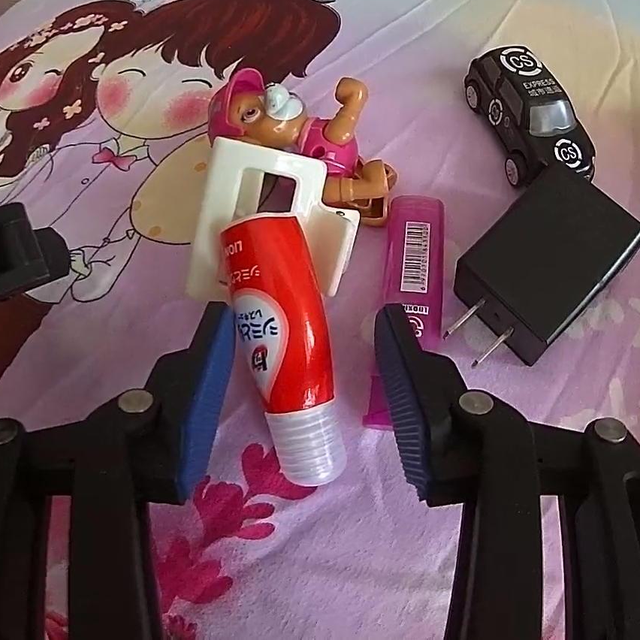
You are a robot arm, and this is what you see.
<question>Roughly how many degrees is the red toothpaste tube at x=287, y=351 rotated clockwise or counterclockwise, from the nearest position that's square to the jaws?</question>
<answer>Counterclockwise by 12 degrees</answer>
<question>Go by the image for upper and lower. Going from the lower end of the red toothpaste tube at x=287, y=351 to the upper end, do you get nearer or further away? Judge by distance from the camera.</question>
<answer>Nearer</answer>
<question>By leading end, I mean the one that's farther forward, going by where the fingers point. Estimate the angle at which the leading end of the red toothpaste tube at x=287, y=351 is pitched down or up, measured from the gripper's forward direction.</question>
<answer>Up by 64 degrees</answer>
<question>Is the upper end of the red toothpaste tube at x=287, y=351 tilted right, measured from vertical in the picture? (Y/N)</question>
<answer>N</answer>
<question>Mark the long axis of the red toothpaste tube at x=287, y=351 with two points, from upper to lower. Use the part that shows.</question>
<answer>x=262, y=214 and x=315, y=486</answer>
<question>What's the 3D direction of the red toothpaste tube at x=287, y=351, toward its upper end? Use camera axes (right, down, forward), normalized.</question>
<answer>x=-0.19, y=-0.98, z=-0.09</answer>
